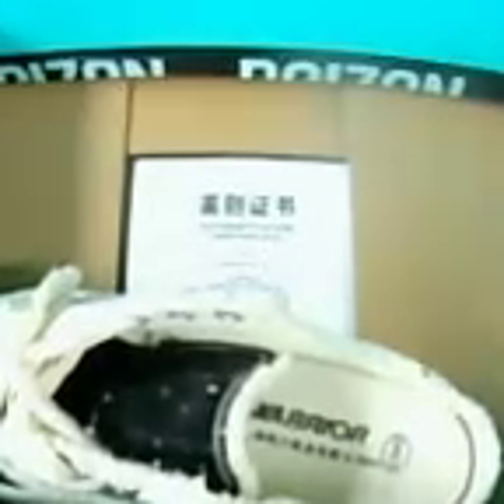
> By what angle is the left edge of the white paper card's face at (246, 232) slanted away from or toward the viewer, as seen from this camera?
Away from the viewer by 1 degree.
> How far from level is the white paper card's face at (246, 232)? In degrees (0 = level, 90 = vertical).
1 degree.
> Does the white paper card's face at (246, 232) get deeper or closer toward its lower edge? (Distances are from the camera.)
Closer.
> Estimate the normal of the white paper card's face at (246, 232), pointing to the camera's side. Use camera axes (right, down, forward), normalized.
[-0.01, -0.33, -0.94]
